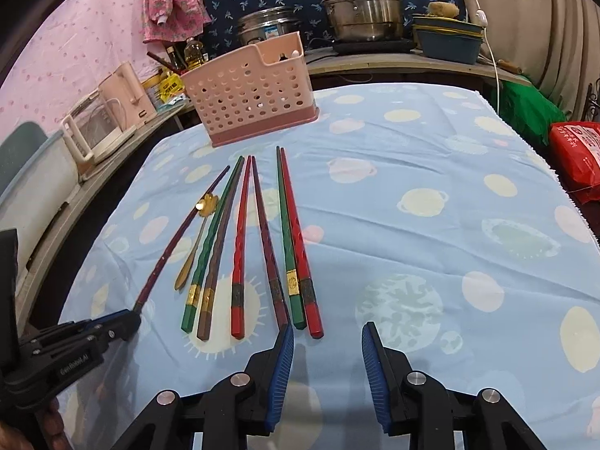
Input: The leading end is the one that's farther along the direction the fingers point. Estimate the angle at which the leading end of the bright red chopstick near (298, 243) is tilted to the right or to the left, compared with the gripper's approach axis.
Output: Left by 15 deg.
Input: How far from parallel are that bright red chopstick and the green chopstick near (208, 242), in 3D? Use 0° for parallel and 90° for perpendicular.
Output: 10 deg.
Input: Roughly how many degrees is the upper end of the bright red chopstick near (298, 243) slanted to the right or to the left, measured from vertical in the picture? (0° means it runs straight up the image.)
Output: Left by 10 deg.
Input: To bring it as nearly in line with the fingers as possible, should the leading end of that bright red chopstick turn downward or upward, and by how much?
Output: Turn it down by 37 deg.
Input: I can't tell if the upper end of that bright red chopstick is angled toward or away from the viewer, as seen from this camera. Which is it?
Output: Away.
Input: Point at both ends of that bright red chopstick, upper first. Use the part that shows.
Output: (282, 148) and (317, 339)
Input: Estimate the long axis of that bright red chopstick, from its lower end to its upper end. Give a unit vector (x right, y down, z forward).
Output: x=-0.13, y=-0.65, z=0.75
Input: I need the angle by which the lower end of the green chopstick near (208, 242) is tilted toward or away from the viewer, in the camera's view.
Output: Toward by 44 deg.
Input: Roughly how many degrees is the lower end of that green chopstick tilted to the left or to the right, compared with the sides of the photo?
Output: Left by 18 deg.
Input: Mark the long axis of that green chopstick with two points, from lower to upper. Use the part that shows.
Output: (185, 332) and (241, 156)
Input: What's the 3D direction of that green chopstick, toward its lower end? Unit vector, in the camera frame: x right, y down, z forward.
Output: x=-0.02, y=0.70, z=-0.71
